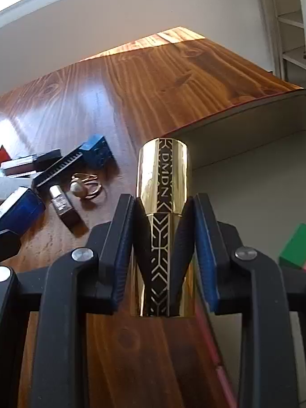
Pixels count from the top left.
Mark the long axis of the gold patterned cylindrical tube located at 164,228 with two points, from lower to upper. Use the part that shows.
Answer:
160,317 and 167,138
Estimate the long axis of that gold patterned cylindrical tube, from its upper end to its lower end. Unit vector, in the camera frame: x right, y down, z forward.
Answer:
x=-0.05, y=0.92, z=-0.38
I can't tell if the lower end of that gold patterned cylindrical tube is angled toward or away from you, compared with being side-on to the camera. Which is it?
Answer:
Toward.
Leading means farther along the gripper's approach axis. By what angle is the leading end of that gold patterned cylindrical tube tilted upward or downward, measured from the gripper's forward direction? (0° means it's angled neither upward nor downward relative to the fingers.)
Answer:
Up by 38 degrees.
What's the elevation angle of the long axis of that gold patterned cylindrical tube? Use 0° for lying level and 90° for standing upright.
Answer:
18 degrees.
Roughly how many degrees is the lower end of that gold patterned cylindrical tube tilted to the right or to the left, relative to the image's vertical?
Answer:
Left by 2 degrees.
